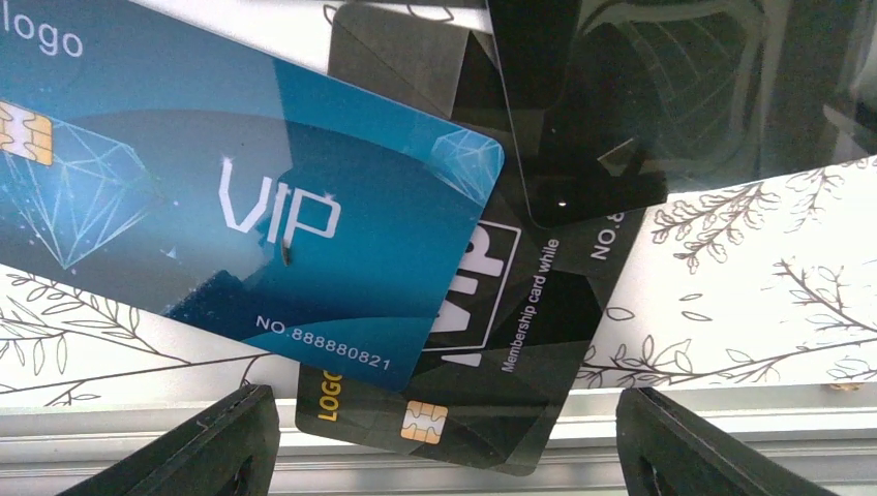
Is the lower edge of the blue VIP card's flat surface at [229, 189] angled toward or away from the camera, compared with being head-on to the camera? away from the camera
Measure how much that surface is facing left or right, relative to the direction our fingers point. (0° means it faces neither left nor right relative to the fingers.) 2 degrees left
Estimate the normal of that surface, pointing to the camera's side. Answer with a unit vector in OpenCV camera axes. x=-0.06, y=0.41, z=-0.91
